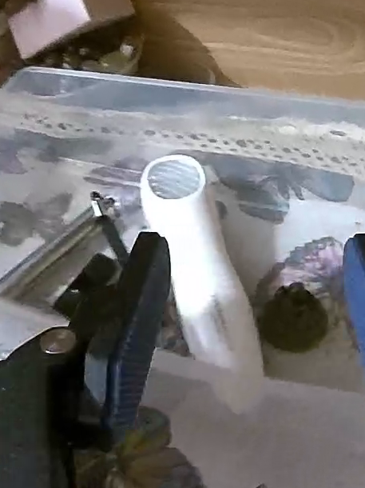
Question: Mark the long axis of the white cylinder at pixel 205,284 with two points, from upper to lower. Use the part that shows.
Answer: 162,157 and 253,408

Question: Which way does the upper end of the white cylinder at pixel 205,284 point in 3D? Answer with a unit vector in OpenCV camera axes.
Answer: (-0.27, -0.83, 0.49)

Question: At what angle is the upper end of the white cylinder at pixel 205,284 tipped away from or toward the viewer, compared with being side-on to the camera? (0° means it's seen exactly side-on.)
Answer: 26° away

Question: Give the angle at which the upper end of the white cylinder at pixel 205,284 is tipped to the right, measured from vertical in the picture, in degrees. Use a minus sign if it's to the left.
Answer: -20

